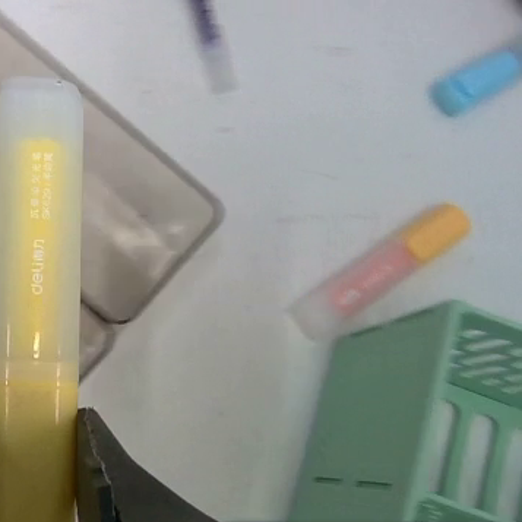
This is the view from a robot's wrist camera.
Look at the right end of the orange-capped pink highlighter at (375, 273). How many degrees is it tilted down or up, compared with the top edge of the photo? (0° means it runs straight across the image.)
Up by 34°

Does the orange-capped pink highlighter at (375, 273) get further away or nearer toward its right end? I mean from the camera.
Further away

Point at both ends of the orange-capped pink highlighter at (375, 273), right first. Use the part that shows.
(464, 212) and (298, 325)

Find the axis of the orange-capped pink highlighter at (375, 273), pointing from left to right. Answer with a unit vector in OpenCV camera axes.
(0.76, -0.53, 0.37)

